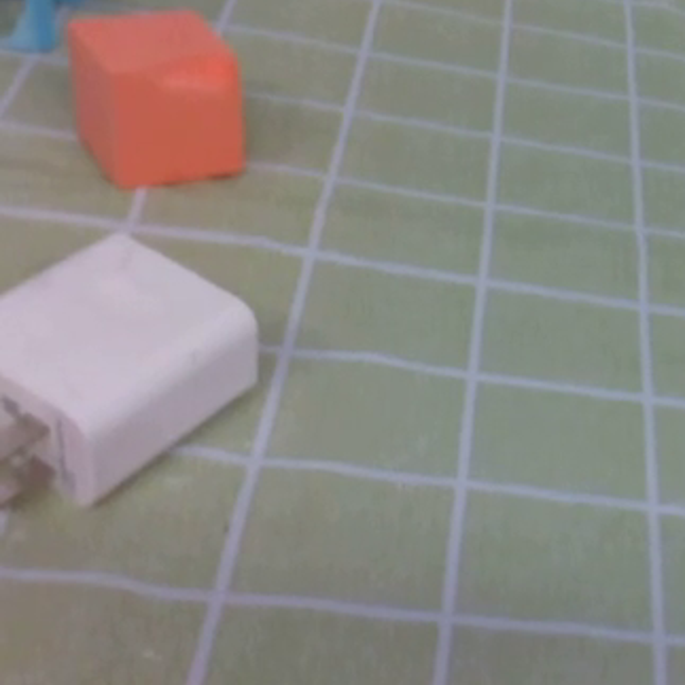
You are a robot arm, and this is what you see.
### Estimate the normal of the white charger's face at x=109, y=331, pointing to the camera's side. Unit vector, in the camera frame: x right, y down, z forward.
(0.10, -0.72, -0.69)

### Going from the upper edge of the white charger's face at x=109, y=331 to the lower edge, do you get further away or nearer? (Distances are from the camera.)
nearer

